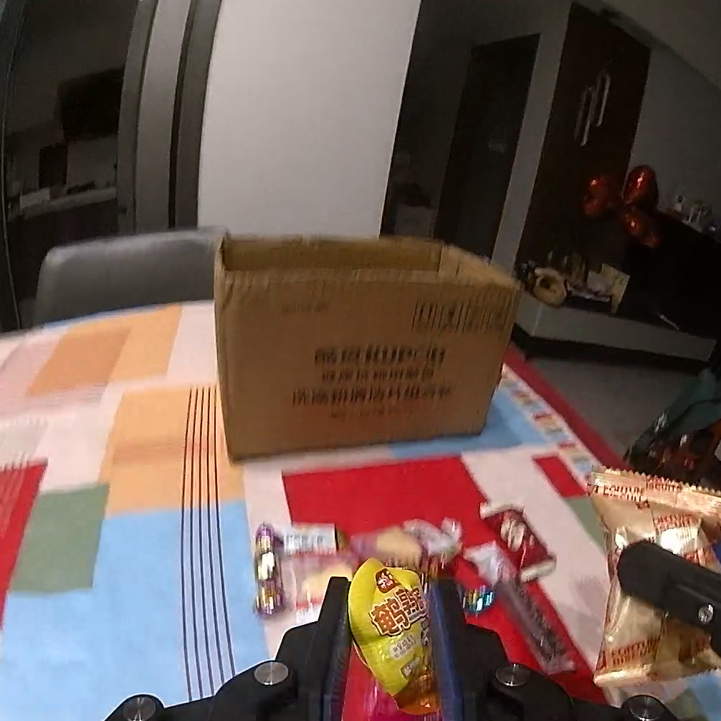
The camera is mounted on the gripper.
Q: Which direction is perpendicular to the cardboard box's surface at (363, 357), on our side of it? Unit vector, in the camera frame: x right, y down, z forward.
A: [0.27, 0.45, -0.85]
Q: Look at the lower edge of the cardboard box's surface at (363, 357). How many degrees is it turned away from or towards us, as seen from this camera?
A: 28 deg away from us.
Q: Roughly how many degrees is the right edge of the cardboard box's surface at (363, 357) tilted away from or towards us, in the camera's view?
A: 18 deg away from us.
